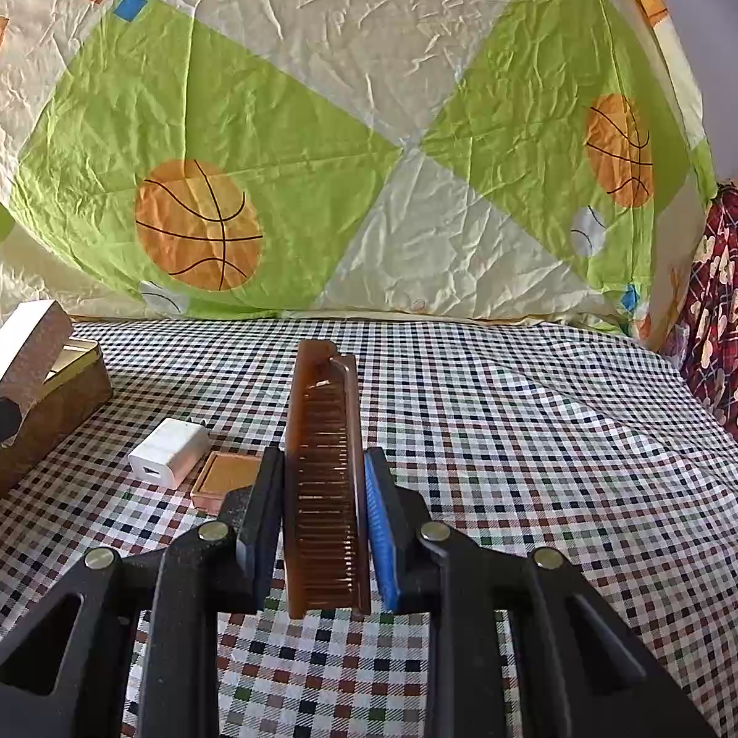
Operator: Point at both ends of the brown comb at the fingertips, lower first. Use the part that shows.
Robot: column 325, row 618 and column 325, row 340
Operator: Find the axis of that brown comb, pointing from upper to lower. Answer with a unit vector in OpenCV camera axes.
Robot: [0.07, 0.79, -0.61]
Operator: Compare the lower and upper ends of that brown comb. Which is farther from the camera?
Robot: The upper end
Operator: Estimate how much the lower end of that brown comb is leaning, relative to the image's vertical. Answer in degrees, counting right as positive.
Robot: 0
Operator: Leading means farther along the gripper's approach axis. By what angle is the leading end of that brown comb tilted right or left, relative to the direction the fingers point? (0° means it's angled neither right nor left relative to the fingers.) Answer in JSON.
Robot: {"direction": "none", "degrees": 0}
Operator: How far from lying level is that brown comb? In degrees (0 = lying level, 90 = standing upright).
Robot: 23 degrees
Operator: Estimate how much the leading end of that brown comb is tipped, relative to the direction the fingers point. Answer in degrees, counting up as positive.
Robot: 36
